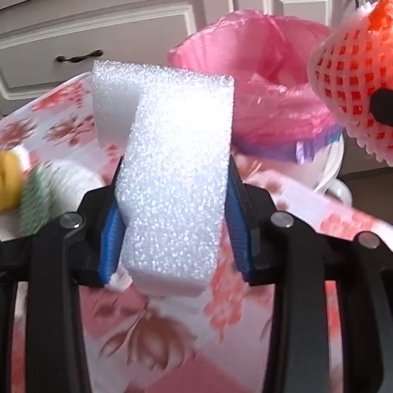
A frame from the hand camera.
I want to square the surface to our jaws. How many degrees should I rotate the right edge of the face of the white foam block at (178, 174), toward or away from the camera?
0 degrees
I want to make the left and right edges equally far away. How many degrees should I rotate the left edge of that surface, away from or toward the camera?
turn it 2 degrees away from the camera
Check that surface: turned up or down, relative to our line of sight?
up
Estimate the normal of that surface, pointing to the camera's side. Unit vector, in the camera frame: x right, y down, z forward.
[0.07, -0.44, -0.89]
